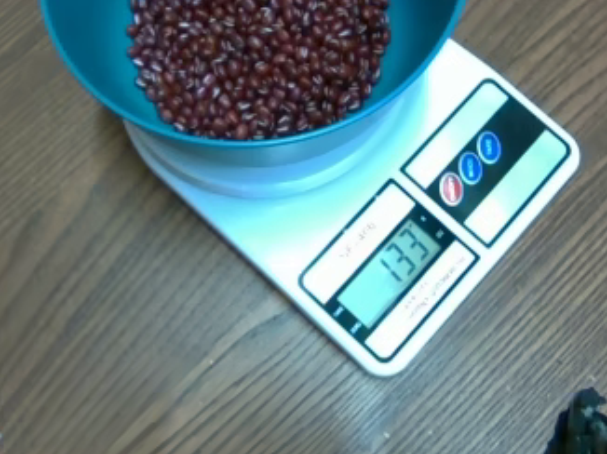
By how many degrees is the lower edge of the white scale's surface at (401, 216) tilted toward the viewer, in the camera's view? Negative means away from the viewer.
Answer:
13
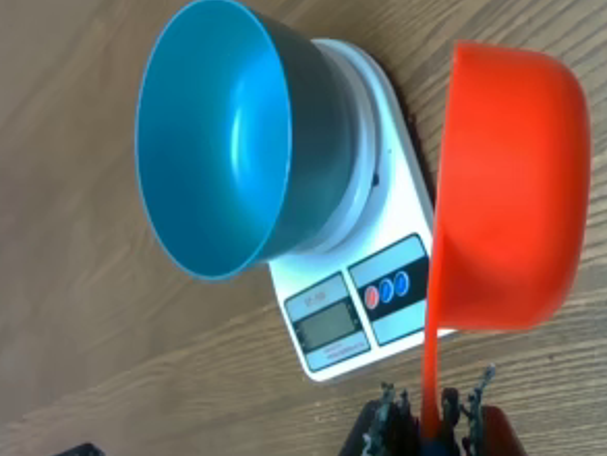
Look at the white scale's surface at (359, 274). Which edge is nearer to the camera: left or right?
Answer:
Right.
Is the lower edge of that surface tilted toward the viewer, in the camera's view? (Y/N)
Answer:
N
